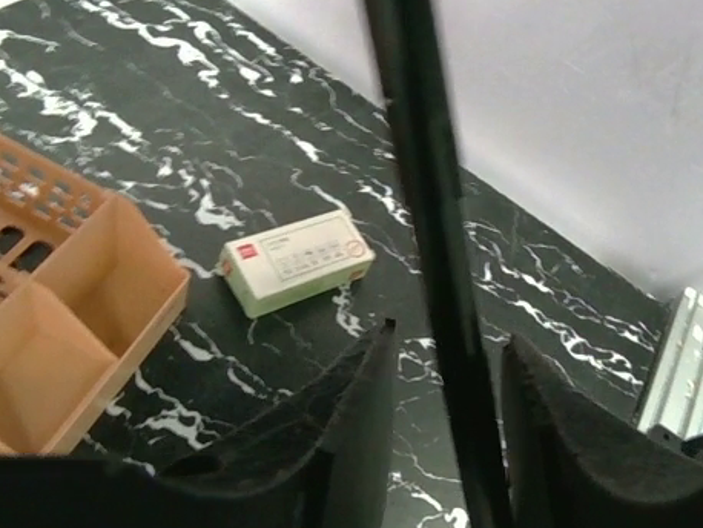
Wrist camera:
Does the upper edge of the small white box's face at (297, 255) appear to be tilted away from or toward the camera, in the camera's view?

Away.

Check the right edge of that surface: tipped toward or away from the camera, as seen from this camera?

Away.

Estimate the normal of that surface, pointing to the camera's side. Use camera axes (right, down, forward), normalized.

(0.27, -0.51, -0.81)

